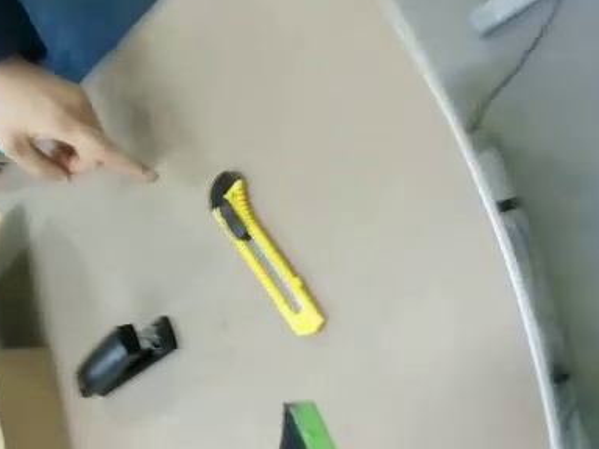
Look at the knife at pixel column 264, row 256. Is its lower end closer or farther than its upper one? closer
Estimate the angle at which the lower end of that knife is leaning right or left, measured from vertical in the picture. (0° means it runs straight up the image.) 34° right
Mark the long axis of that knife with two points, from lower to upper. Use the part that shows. column 314, row 334 and column 211, row 180
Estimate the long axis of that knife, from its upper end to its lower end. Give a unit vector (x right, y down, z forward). x=0.55, y=0.75, z=-0.36
